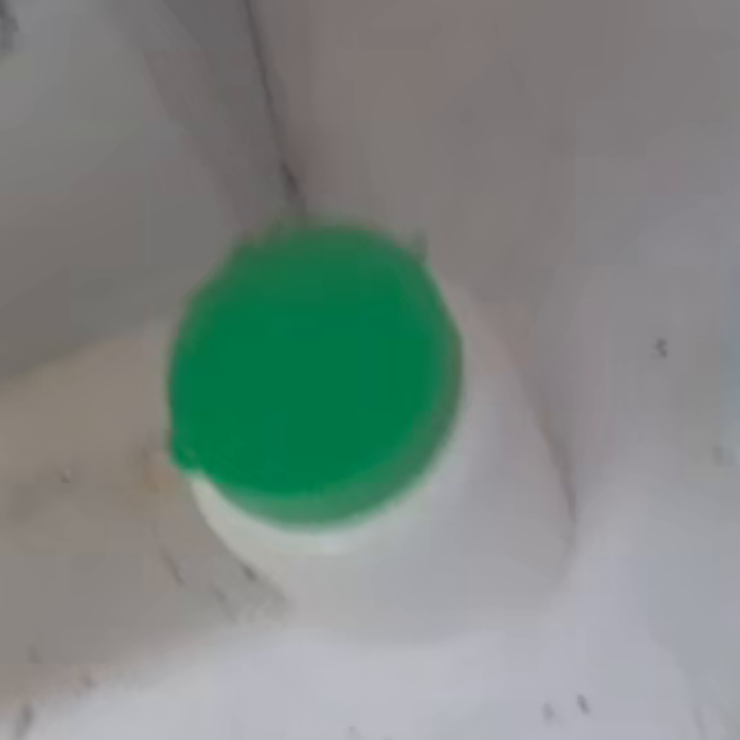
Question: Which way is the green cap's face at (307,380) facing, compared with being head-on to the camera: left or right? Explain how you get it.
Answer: Normal (right, down, forward): [-0.15, -0.22, -0.96]
Result: Left

